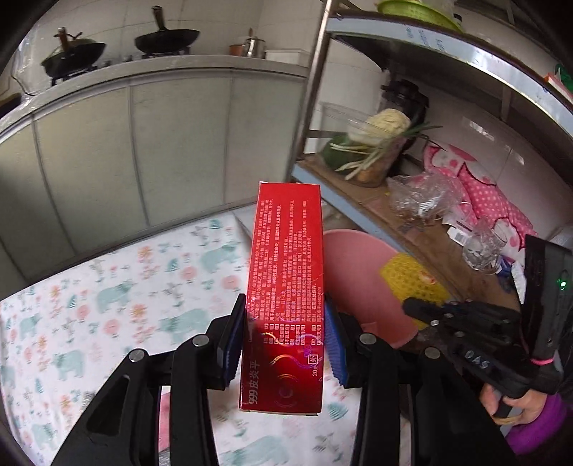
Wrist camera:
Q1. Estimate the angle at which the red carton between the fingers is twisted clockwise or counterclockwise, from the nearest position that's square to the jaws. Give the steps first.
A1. Ends: upper (291, 183); lower (279, 413)
Axis, lower to upper (right, down, forward): (0.05, -0.87, 0.49)
Fingers: (-0.02, -0.22, 0.98)
Result: 4° clockwise

